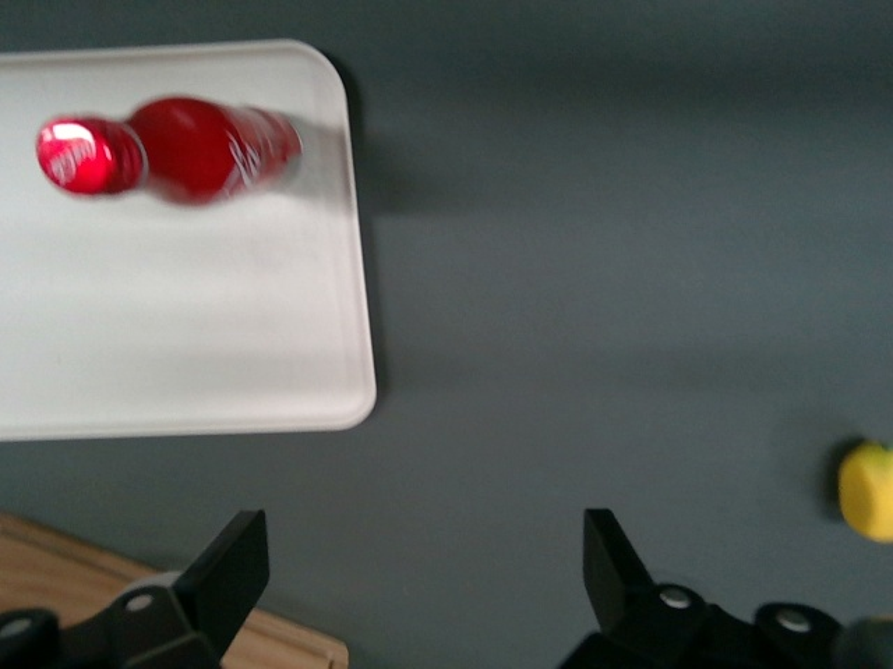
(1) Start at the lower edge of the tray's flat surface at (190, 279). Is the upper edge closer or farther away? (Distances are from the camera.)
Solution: closer
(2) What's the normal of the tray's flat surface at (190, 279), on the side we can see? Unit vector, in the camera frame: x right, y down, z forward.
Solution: x=-0.02, y=0.33, z=-0.94
